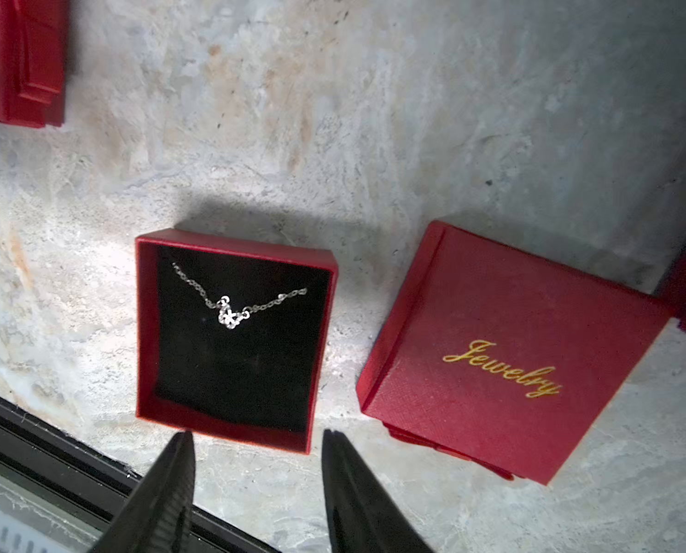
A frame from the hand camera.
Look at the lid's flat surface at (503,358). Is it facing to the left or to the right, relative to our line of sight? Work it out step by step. Normal (right, down, forward): (0.12, 0.27, -0.96)
Result: Right
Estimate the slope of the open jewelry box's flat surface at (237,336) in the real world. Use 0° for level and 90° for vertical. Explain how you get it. Normal (right, down, forward): (0.13, 0.29, -0.95)
Up: (0.12, 0.27, -0.95)
Result: 1 degree
